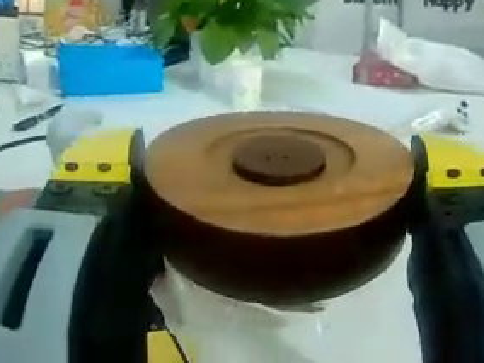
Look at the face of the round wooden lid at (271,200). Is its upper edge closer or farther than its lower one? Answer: farther
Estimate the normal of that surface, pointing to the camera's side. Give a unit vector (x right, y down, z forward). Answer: x=-0.02, y=-0.78, z=-0.63
